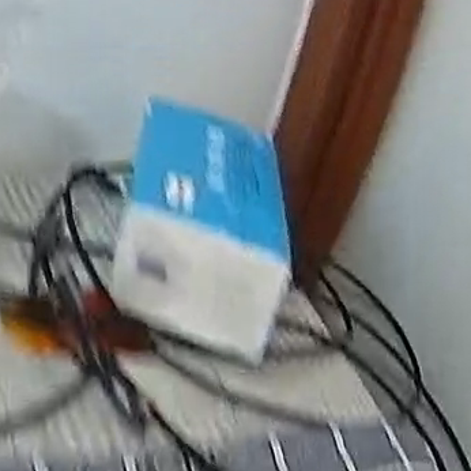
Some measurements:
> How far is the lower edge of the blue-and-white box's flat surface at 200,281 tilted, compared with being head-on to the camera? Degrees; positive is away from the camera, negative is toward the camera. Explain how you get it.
Normal (right, down, forward): [0.01, 0.42, -0.91]
Result: 28
